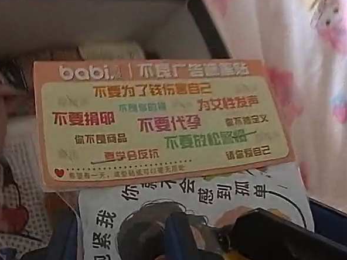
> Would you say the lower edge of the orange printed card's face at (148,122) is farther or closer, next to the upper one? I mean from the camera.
closer
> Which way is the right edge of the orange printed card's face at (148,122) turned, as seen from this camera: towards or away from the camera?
away from the camera
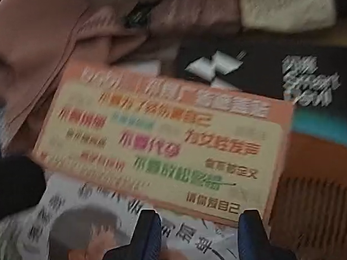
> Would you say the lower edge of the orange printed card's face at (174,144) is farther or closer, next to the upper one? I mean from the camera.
closer
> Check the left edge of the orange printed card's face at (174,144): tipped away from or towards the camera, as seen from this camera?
away from the camera
